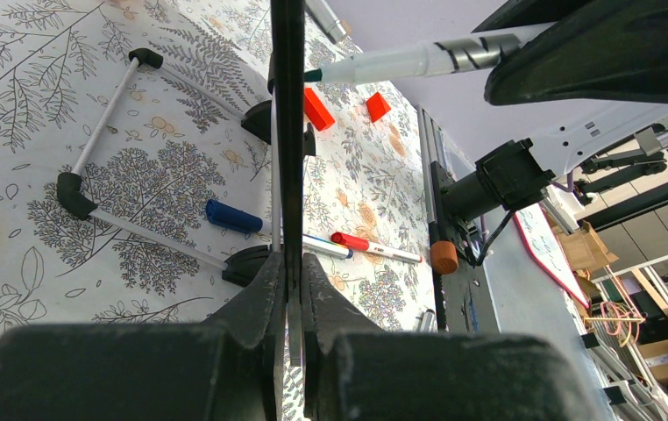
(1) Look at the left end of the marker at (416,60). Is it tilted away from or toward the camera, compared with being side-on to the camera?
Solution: Toward
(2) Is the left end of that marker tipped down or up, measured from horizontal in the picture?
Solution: Down
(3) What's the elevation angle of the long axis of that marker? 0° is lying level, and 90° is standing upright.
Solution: 44 degrees
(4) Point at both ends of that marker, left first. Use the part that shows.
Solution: (304,79) and (552,38)
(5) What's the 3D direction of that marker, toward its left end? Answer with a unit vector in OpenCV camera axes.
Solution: (-0.97, 0.19, -0.16)
